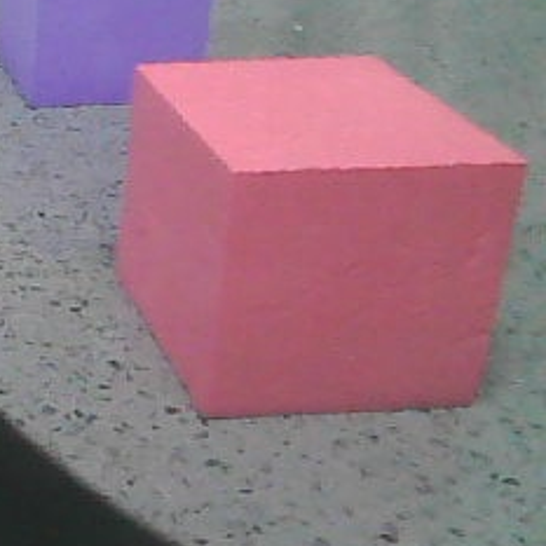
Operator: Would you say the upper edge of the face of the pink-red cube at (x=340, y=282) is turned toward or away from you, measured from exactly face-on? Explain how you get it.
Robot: Normal (right, down, forward): x=0.37, y=0.51, z=-0.78
Result: toward me
